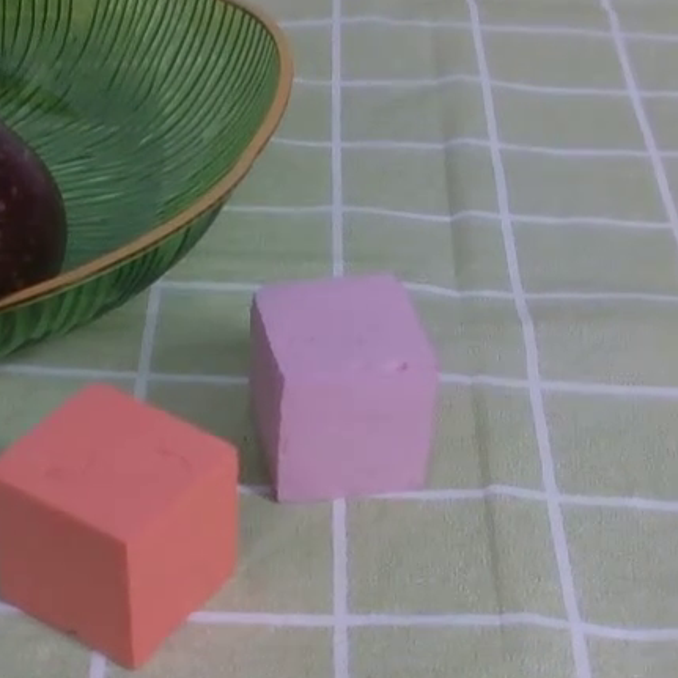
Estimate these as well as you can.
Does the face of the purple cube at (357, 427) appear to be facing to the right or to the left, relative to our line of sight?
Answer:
right
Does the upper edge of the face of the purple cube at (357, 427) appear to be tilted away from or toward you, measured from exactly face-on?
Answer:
toward
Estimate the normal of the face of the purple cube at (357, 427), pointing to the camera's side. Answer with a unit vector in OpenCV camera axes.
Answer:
[0.22, 0.58, -0.78]
